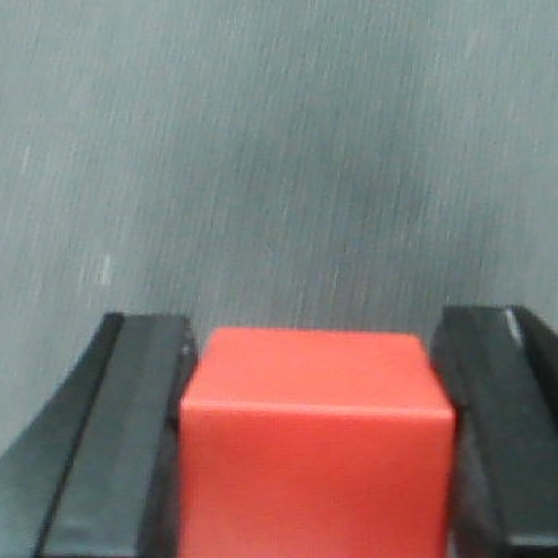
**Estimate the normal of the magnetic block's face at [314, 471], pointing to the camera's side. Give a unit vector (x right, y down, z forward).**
[-0.07, 0.38, -0.92]

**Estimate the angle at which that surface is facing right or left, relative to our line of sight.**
Left by 2°.

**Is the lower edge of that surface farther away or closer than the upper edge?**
Farther away.

